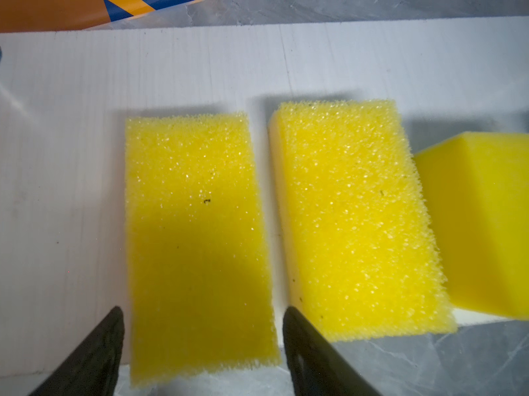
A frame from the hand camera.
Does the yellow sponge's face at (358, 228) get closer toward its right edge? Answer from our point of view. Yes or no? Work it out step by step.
Normal (right, down, forward): (0.27, -0.21, -0.94)
Result: no
